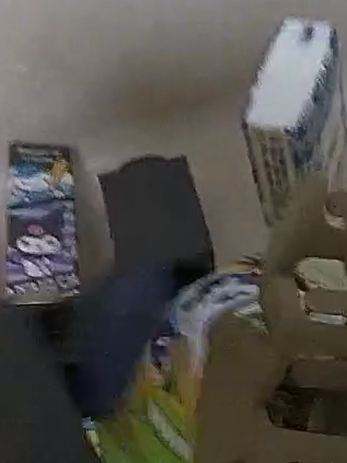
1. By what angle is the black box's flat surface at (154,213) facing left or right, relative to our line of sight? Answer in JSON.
{"direction": "left", "degrees": 7}
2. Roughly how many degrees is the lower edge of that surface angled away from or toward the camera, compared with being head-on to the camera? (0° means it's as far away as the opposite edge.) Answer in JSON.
{"direction": "toward", "degrees": 35}
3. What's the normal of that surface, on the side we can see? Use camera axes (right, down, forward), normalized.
x=-0.09, y=-0.55, z=-0.83
